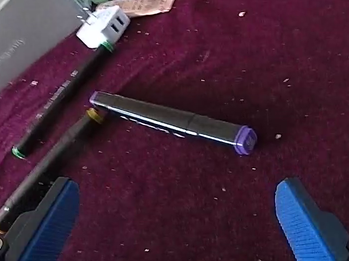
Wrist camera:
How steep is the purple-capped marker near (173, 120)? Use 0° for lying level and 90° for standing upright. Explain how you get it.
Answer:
Ends: right (256, 142); left (90, 97)
Axis, left to right (right, down, forward): (0.71, 0.21, -0.67)
Up: (-0.51, -0.50, -0.70)
Result: 1°
